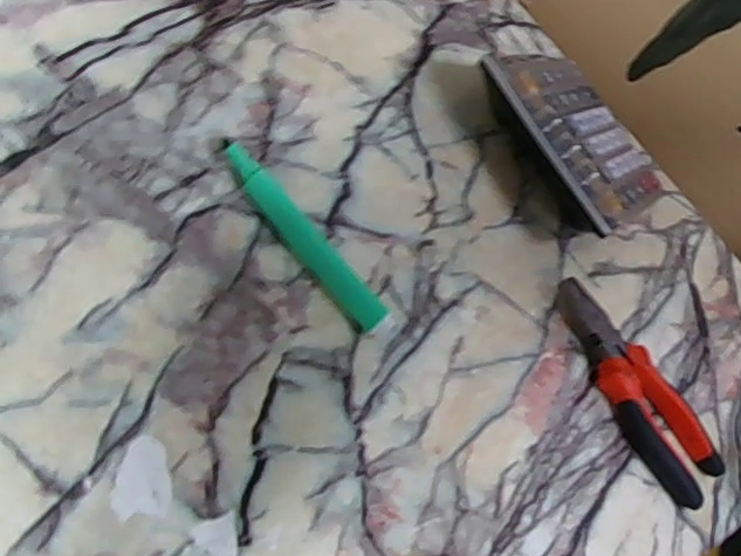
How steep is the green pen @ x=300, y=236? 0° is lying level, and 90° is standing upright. 0 degrees
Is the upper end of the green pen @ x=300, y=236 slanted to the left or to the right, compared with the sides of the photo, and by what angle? 39 degrees to the left
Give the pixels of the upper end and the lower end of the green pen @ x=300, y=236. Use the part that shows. x=228, y=144 and x=377, y=325
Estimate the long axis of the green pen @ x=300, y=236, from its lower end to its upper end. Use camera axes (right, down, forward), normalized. [-0.67, -0.74, 0.02]
